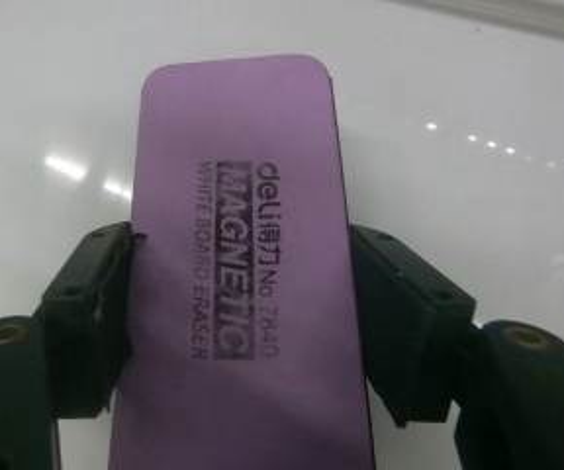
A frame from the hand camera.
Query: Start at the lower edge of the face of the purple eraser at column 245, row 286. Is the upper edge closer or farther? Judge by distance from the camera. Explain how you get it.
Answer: Normal (right, down, forward): x=0.07, y=-0.30, z=-0.95
Result: farther
